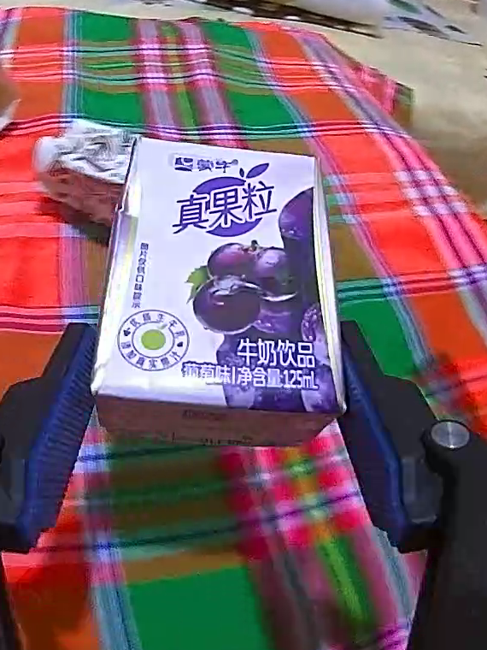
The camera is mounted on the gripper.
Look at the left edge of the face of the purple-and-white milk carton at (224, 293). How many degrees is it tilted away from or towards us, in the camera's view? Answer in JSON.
{"direction": "towards", "degrees": 7}

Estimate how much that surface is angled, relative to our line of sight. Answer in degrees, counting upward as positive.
30

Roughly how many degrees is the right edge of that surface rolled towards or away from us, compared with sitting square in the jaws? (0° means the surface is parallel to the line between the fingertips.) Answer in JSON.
{"direction": "away", "degrees": 4}

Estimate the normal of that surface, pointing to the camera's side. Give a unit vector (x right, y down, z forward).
(0.13, -0.45, -0.88)

